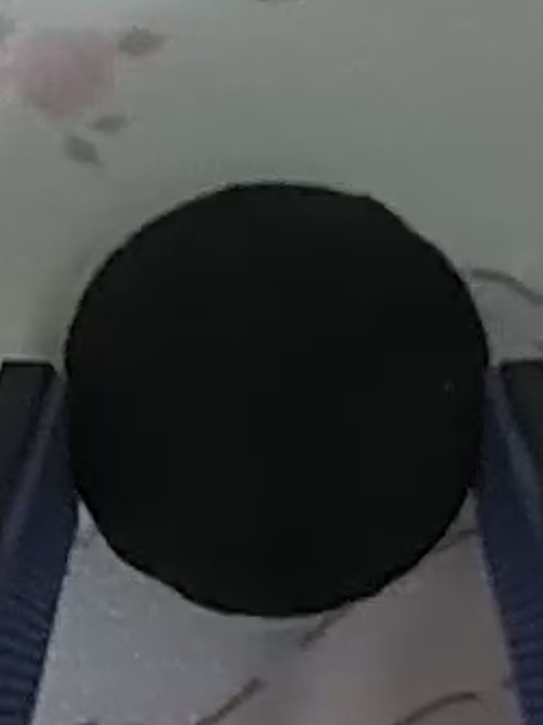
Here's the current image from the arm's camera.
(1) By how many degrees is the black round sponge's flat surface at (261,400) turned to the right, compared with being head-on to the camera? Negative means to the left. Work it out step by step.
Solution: Normal (right, down, forward): (0.06, 0.15, -0.99)
Result: 3
